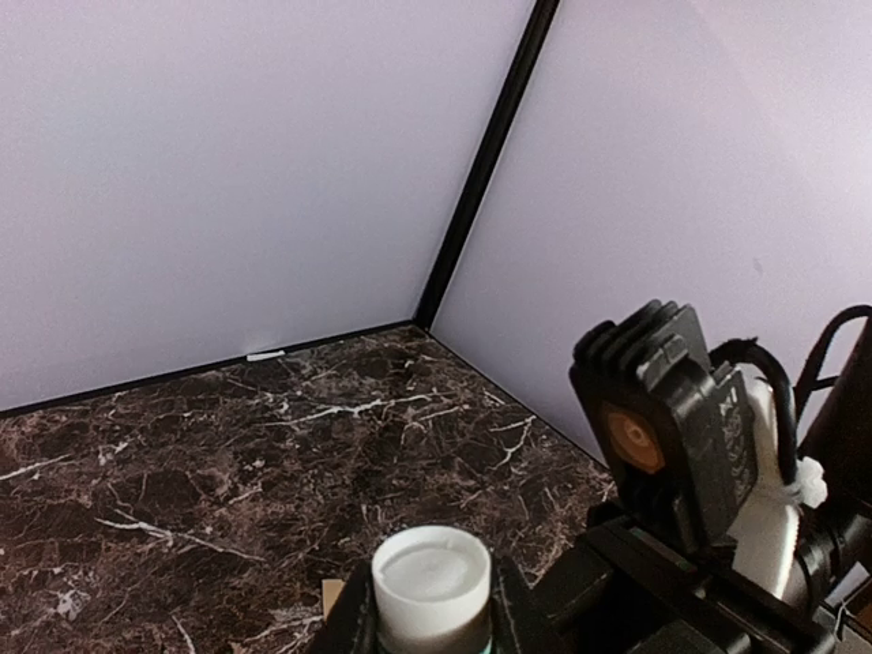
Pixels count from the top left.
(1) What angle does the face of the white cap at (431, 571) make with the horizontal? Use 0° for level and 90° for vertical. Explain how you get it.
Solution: Normal (right, down, forward): x=0.02, y=-0.92, z=-0.38
Up: x=0.34, y=-0.84, z=-0.43
Result: 19 degrees
